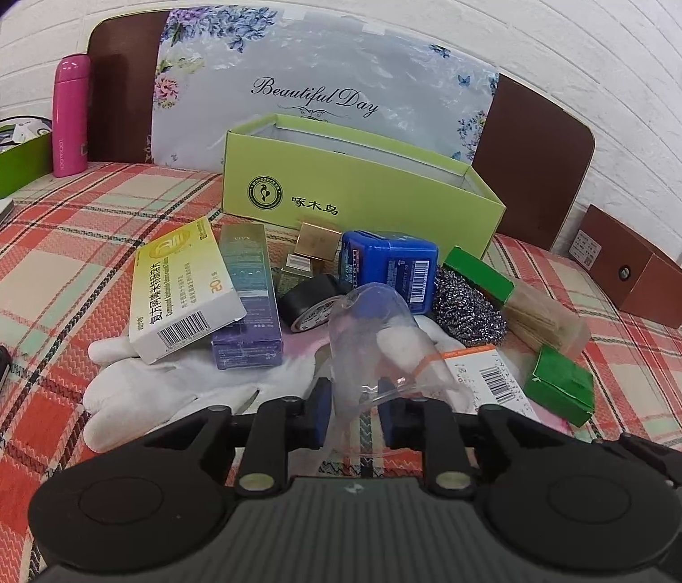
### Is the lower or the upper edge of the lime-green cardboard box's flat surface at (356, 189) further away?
the lower edge

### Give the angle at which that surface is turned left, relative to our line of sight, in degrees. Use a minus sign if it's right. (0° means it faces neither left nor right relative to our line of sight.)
5

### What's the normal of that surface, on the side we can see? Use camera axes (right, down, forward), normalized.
(-0.12, 0.60, -0.79)

